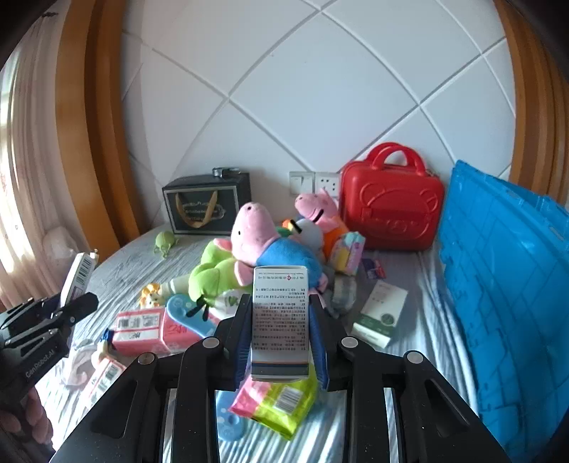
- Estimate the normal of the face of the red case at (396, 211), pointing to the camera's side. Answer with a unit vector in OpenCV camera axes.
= [-0.15, 0.45, -0.88]
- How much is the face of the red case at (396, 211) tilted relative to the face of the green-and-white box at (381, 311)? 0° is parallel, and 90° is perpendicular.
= 87°.
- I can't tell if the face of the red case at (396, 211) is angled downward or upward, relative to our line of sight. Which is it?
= Down.
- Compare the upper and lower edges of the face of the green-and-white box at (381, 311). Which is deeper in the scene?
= Upper.
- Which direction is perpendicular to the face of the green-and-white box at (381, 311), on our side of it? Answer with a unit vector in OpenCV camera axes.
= [-0.03, -0.87, -0.50]
